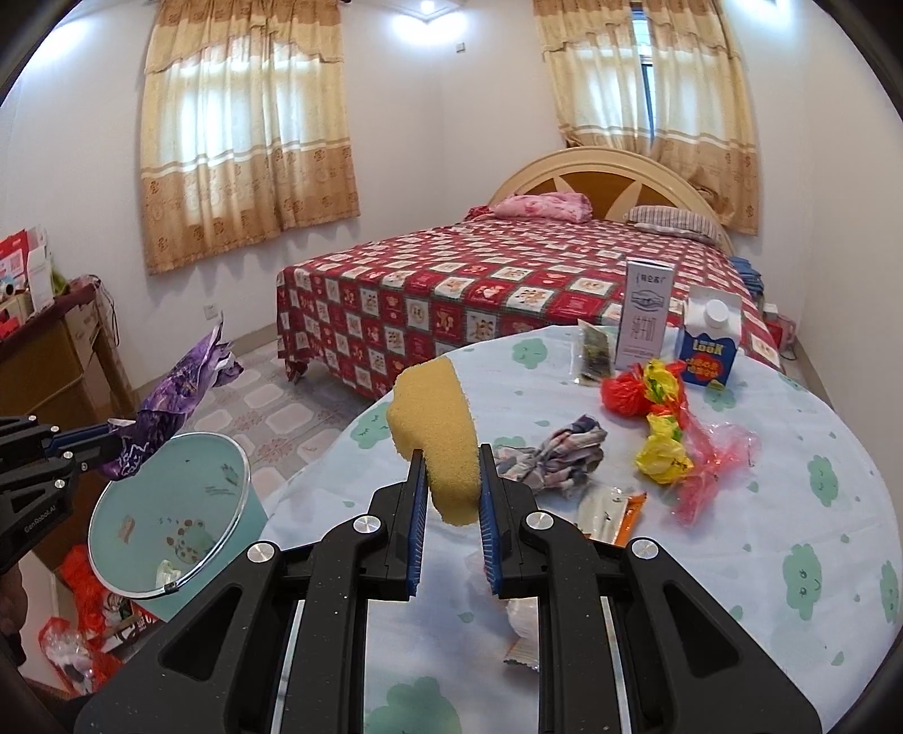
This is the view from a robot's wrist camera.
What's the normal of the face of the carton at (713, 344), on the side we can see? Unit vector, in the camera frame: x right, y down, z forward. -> (-0.49, 0.56, -0.67)
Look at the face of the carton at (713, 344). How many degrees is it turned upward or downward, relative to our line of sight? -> downward by 30°
